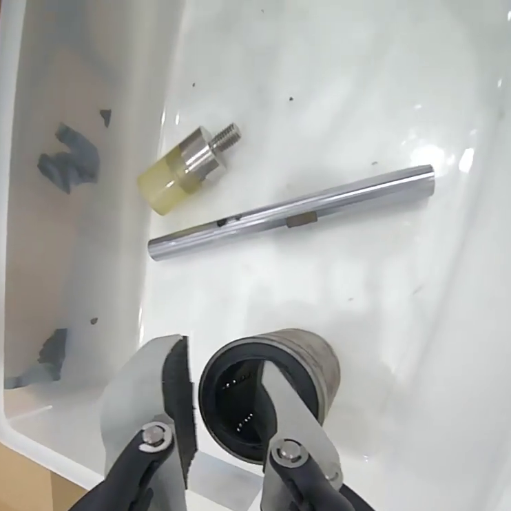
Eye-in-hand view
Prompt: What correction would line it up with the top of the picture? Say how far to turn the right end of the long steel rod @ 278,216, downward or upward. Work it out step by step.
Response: Ends: right 435,178; left 147,251
Result: Turn it 14 deg down.

